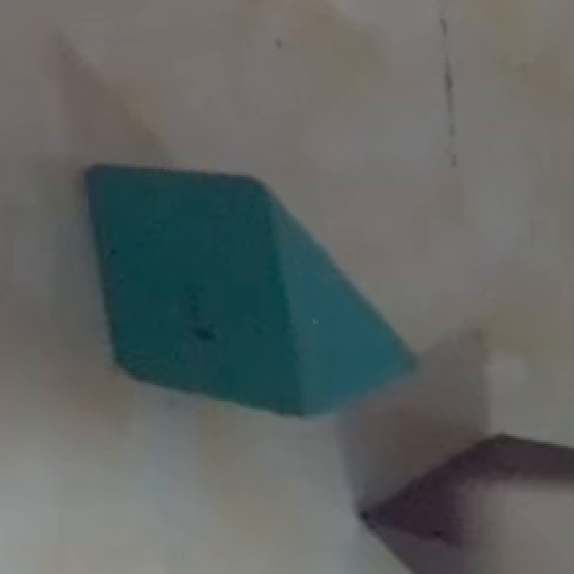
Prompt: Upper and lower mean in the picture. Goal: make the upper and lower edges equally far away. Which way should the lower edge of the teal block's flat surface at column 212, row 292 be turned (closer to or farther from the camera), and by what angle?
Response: Turn it 19° closer to the camera

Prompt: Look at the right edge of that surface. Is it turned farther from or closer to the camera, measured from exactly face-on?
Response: Closer to the camera

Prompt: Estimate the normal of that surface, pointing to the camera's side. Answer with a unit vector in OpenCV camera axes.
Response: (-0.43, 0.29, -0.85)

